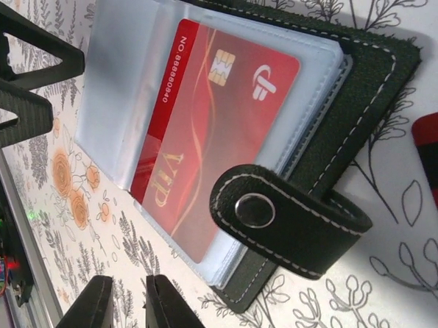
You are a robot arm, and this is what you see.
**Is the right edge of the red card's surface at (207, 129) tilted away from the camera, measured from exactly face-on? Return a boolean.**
false

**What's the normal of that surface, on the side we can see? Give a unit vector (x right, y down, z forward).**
x=-0.62, y=0.10, z=-0.78

